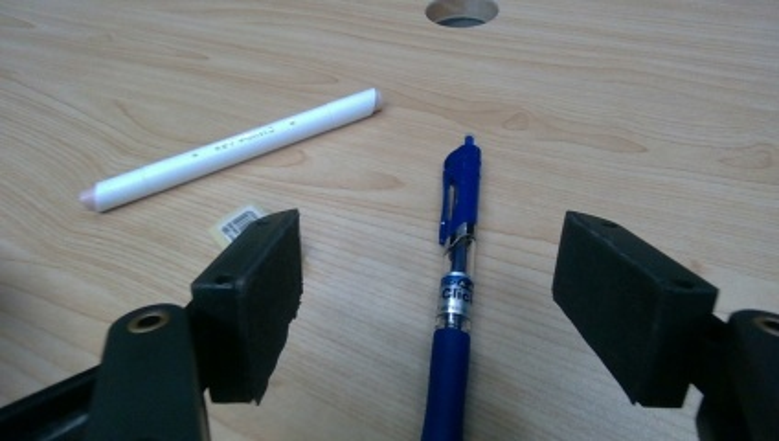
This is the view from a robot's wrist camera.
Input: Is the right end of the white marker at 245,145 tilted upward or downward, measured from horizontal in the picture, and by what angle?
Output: 20° up
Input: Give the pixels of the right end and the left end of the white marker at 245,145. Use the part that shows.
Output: 381,96 and 84,204
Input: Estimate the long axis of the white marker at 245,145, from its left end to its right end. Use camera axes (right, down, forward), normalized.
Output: x=0.90, y=-0.39, z=0.20
